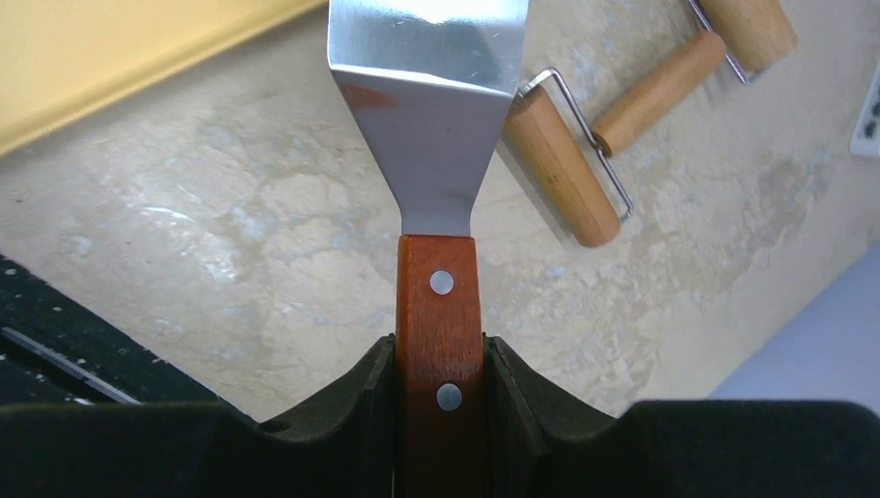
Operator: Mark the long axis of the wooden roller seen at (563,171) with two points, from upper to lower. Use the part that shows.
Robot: (518,99) and (606,243)
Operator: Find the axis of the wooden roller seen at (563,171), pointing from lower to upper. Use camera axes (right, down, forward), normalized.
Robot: [-0.59, -0.66, -0.47]
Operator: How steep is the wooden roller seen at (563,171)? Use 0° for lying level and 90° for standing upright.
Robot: 1 deg.
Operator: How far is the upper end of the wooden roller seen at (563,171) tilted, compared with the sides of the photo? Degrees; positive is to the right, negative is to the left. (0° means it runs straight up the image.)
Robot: -31
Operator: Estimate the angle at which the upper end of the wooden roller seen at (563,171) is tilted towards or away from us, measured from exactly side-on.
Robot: Towards us by 30 deg.
